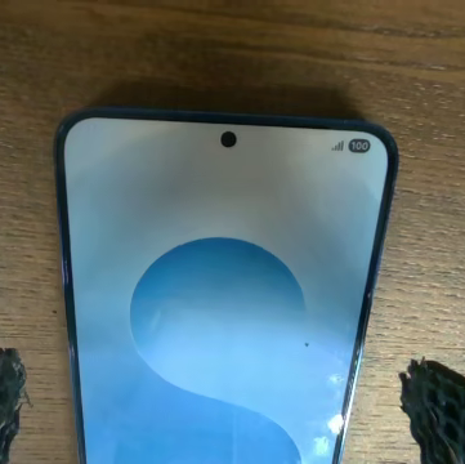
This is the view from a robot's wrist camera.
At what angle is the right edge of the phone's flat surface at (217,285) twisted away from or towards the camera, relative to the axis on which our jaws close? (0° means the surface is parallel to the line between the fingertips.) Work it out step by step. Normal (right, down, forward): [0.03, 0.32, -0.95]
Line between the fingertips: [1.00, 0.01, 0.03]
Result: 1° away
